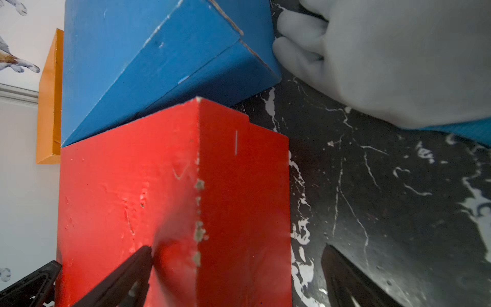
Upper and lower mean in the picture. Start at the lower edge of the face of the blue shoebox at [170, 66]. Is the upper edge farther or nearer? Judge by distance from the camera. nearer
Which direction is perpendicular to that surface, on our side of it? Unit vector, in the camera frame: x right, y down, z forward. x=0.15, y=0.98, z=-0.15
